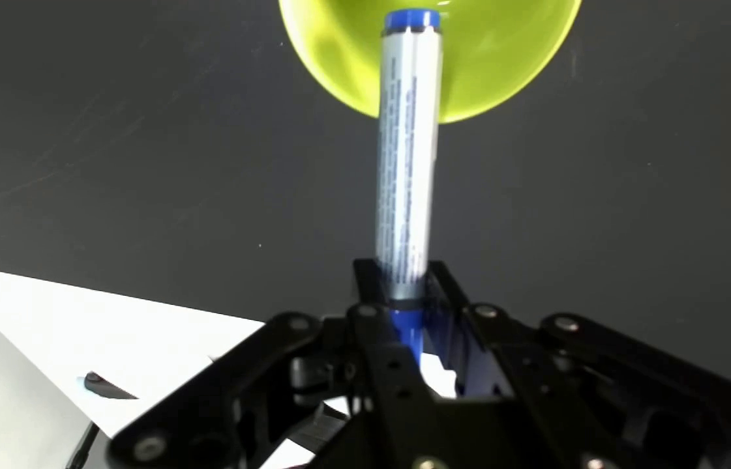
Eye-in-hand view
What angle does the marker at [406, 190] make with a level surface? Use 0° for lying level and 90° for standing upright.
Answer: 31°
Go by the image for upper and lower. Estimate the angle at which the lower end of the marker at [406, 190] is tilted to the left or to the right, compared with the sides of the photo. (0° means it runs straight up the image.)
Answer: 1° left
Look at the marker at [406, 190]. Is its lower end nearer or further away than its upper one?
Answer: Further away
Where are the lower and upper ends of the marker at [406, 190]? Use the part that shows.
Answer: [402, 358] and [411, 9]
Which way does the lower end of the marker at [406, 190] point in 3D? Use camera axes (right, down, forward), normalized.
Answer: (0.00, 0.96, 0.29)
